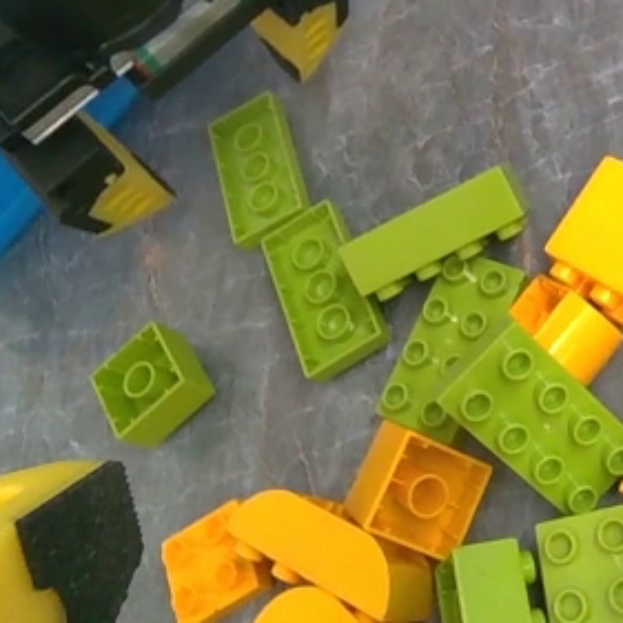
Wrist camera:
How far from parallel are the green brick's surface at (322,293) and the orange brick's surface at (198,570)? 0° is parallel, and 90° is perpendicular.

2 degrees.

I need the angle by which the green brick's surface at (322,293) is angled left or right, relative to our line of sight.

32 degrees left.

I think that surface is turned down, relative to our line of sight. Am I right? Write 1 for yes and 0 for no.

0

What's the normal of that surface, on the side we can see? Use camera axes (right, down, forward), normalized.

x=-0.51, y=-0.31, z=-0.80

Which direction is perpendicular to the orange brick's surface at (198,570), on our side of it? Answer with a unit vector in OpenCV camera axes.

x=-0.49, y=-0.29, z=-0.82

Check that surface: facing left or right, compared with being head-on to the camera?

Left.

